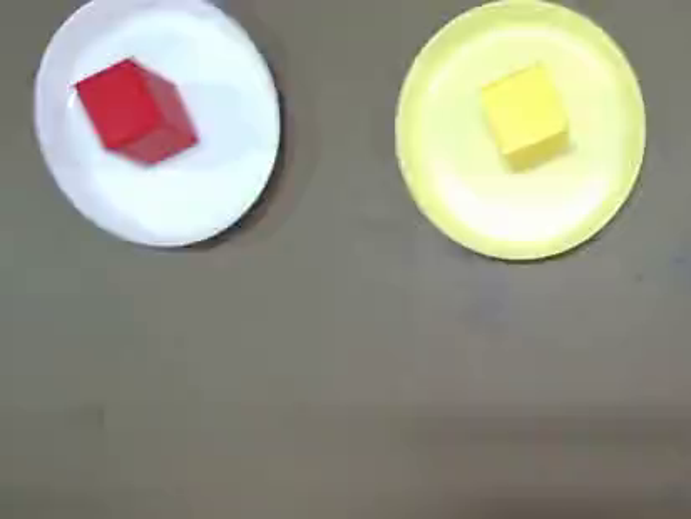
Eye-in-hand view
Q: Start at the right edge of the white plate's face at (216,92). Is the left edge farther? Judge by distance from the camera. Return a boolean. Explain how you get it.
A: Normal (right, down, forward): x=-0.31, y=-0.10, z=-0.94
Result: true
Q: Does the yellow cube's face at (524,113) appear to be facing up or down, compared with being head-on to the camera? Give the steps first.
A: Normal (right, down, forward): x=-0.32, y=-0.08, z=-0.94
Result: up
